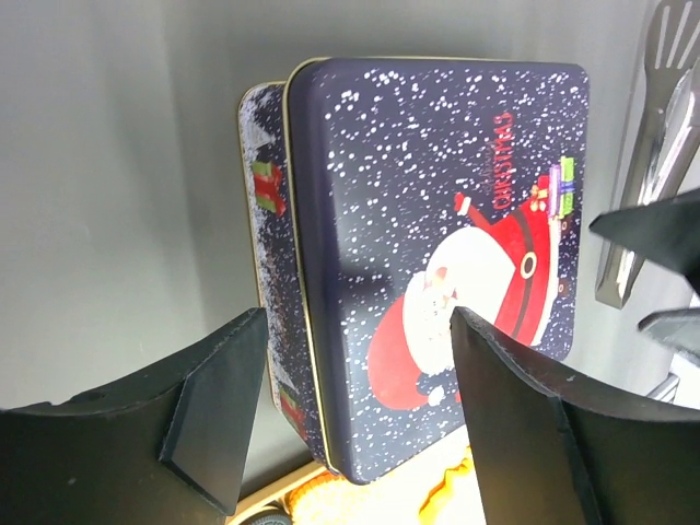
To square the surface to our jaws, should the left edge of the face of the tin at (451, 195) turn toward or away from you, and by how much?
Turn it 37 deg away from me
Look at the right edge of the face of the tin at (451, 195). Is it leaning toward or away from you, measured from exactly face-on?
Away
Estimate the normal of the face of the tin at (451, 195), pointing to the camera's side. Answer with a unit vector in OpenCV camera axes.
(0.57, 0.18, -0.80)
